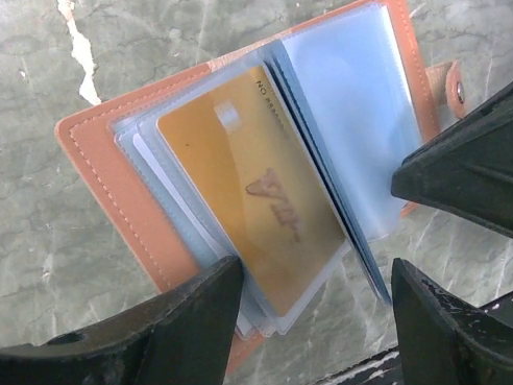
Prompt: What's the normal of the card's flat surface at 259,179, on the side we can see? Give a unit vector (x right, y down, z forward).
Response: (0.40, 0.15, -0.91)

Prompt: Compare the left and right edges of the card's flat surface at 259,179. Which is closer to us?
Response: The left edge

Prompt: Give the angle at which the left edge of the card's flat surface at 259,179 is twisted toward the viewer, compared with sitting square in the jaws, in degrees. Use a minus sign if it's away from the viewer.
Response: 35

